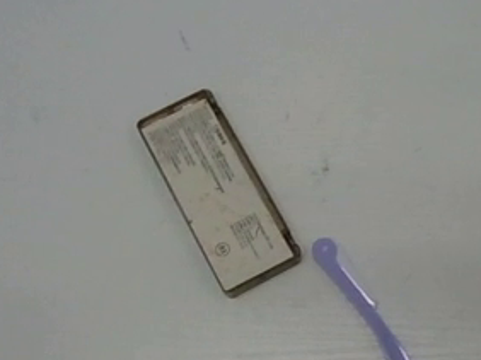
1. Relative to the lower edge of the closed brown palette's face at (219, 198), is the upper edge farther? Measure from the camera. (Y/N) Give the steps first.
Normal (right, down, forward): [-0.18, -0.42, -0.89]
Result: Y
